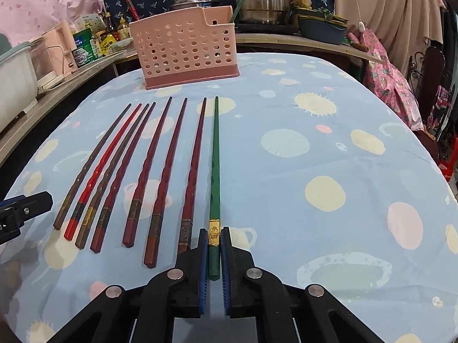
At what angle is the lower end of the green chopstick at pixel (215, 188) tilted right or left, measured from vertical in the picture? 1° left
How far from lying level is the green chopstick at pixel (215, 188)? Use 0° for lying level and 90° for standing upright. 1°
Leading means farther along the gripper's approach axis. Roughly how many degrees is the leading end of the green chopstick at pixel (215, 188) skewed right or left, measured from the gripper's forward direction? 1° right
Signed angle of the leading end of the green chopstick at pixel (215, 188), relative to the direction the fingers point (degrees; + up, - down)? 34
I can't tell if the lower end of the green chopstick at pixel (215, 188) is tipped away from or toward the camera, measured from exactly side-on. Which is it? Toward the camera
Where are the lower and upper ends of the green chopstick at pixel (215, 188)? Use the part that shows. (213, 280) and (216, 96)
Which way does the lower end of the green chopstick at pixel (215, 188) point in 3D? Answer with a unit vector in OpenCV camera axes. [0.03, 0.70, -0.71]
